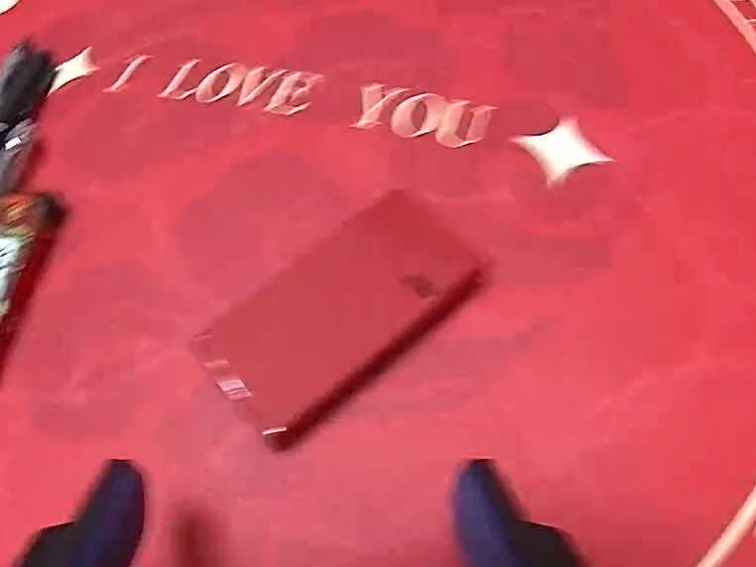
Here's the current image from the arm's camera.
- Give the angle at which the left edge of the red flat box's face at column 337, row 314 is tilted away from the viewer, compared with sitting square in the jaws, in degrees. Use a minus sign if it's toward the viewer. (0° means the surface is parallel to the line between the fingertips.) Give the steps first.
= Normal (right, down, forward): x=-0.06, y=-0.47, z=-0.88
Line between the fingertips: x=0.99, y=0.01, z=0.13
Result: 10
